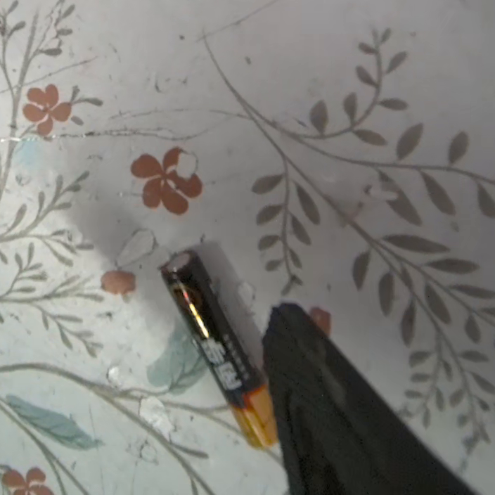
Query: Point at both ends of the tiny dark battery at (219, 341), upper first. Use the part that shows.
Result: (172, 256) and (274, 444)
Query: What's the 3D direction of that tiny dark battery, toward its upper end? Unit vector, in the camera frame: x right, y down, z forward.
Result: x=-0.45, y=-0.80, z=-0.40
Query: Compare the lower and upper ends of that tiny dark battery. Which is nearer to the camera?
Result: Upper
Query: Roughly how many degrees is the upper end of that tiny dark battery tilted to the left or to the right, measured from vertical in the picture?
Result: Left by 29°
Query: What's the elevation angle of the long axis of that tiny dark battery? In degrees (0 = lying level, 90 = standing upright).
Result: 2°
